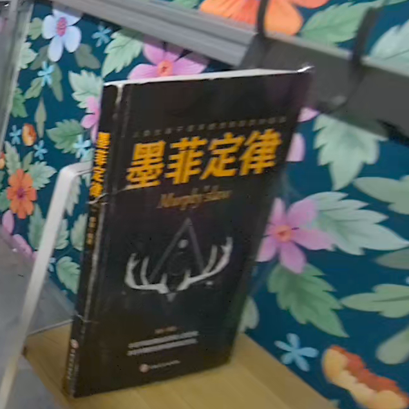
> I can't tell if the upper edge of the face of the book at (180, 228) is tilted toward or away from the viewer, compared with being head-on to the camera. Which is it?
toward
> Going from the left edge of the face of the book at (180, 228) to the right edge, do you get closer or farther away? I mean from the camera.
farther away
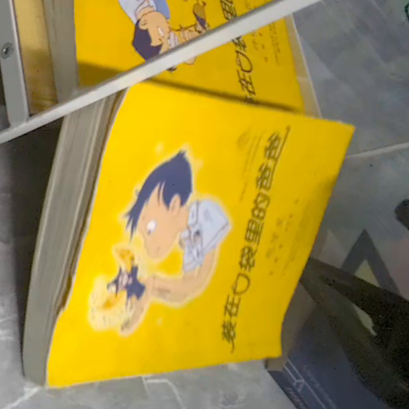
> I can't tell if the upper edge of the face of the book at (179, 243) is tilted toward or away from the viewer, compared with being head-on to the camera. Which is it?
toward
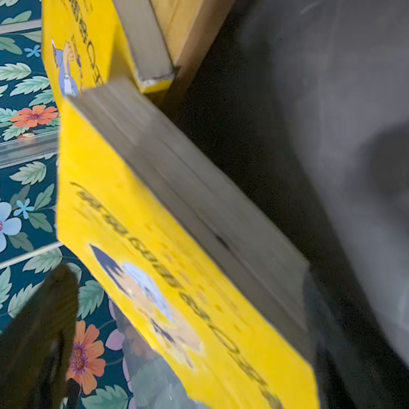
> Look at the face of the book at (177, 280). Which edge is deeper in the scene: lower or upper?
lower
